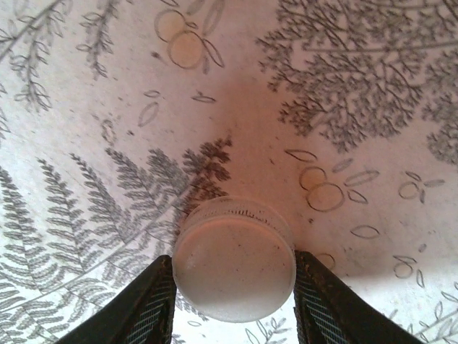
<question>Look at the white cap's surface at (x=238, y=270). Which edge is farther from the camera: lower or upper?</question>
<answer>The lower edge</answer>
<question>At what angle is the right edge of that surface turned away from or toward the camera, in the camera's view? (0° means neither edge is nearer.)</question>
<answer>3° toward the camera</answer>
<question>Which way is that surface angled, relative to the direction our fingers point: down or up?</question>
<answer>Up</answer>
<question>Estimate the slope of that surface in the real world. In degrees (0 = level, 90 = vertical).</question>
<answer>7°</answer>
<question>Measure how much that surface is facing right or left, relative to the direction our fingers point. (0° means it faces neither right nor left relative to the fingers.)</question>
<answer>4° left</answer>
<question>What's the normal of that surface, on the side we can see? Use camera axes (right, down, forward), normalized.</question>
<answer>x=-0.07, y=0.20, z=-0.98</answer>
